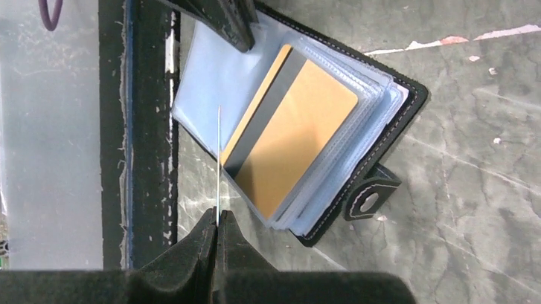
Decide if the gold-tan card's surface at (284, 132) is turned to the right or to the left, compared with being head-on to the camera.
To the left
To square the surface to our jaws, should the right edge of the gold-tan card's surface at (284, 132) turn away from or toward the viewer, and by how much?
Turn it away from the viewer by 42 degrees
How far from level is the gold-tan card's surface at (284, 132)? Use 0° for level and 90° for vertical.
2 degrees
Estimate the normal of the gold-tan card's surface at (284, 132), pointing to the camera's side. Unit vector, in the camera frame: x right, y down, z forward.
(-0.59, -0.01, -0.81)
